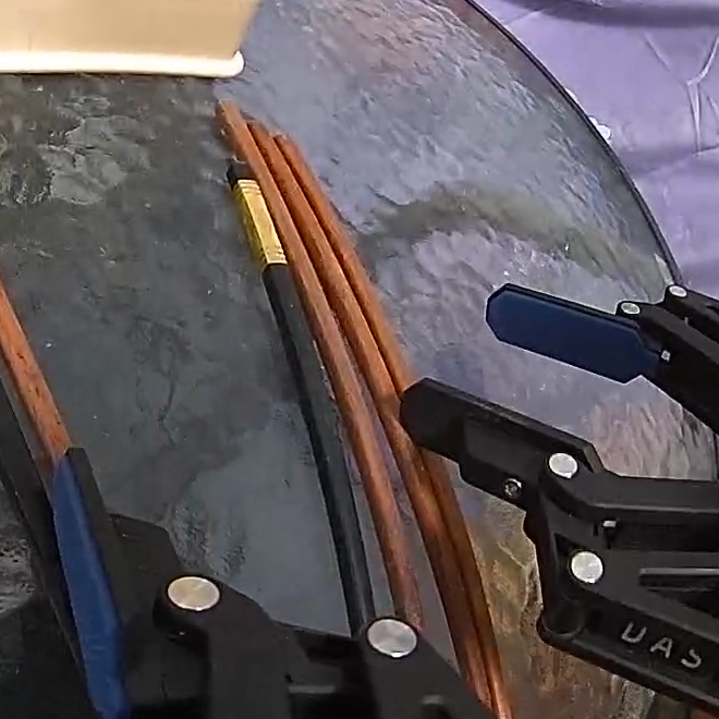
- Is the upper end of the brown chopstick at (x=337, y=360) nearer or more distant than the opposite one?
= more distant
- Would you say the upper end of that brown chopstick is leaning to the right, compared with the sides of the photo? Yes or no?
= no
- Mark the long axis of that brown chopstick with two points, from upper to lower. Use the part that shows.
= (x=226, y=100) and (x=412, y=630)
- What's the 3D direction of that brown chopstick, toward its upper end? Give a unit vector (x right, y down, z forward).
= x=-0.35, y=-0.86, z=0.37
